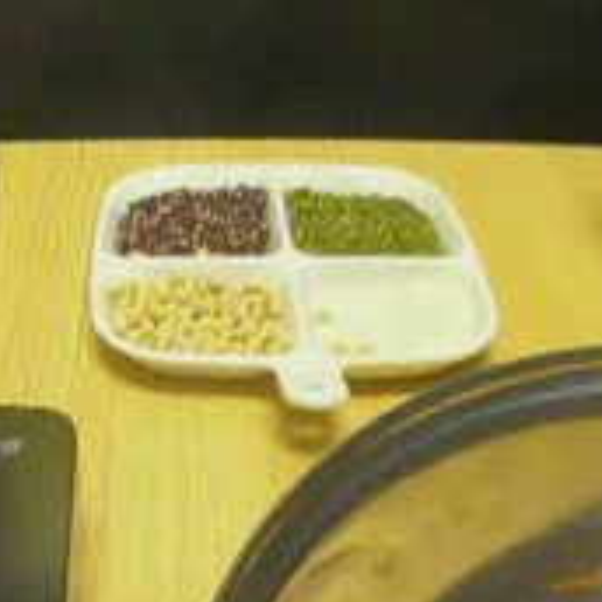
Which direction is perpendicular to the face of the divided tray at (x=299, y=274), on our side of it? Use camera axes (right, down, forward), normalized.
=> (0.05, -0.82, -0.57)
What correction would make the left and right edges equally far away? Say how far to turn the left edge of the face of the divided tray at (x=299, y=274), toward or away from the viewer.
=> Turn it away from the viewer by 5°
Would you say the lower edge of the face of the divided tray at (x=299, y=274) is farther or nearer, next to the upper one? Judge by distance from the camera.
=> Nearer
